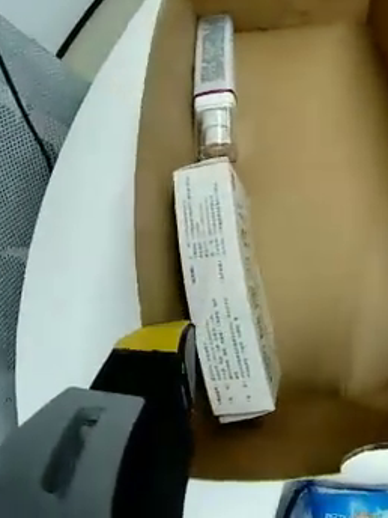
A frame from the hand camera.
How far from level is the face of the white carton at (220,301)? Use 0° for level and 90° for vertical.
2 degrees

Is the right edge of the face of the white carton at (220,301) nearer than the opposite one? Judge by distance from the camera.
Yes

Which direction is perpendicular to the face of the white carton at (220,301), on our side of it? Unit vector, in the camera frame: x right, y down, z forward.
(-0.28, -0.10, -0.96)

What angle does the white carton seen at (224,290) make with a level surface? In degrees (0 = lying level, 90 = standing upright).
1 degree

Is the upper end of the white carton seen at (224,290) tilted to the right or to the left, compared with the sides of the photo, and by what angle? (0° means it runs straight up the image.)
11 degrees left

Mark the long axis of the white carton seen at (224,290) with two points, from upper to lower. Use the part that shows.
(206,159) and (254,417)

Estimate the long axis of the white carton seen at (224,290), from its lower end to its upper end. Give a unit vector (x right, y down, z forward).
(-0.13, -0.98, 0.13)

